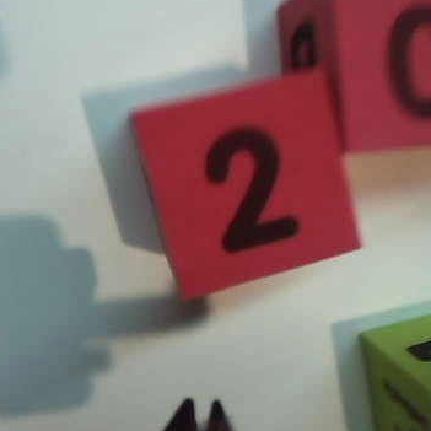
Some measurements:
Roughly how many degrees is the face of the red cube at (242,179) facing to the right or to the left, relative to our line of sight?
to the right by 13 degrees
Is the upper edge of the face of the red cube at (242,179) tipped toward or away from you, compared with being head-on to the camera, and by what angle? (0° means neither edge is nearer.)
toward me by 2 degrees
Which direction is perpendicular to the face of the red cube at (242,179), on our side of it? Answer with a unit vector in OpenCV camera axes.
x=0.18, y=0.10, z=-0.98
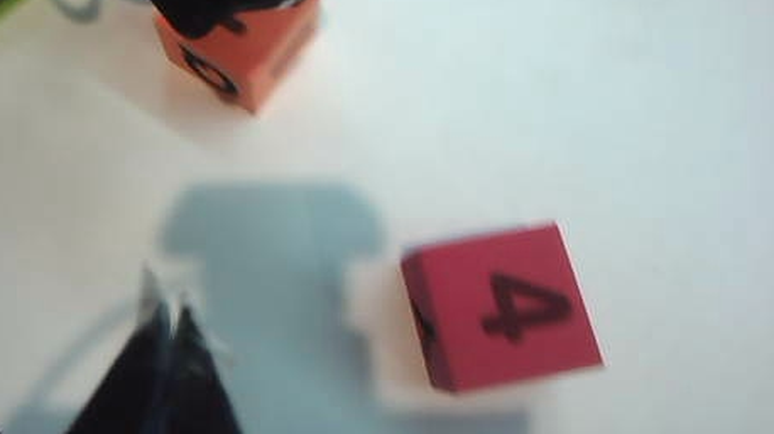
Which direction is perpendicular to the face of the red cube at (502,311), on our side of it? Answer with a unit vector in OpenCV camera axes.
x=0.12, y=-0.17, z=-0.98
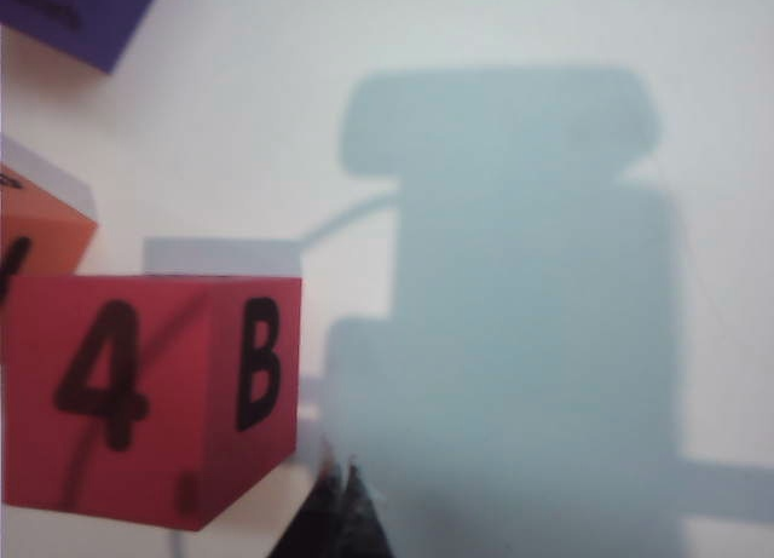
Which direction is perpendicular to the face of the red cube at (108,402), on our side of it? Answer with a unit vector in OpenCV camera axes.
x=-0.22, y=-0.01, z=-0.98
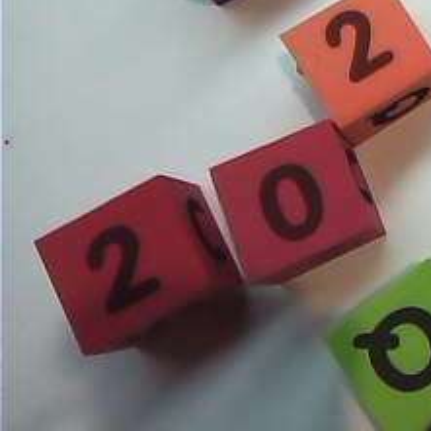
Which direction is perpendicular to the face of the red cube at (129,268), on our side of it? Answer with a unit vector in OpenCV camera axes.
x=-0.28, y=-0.08, z=-0.96
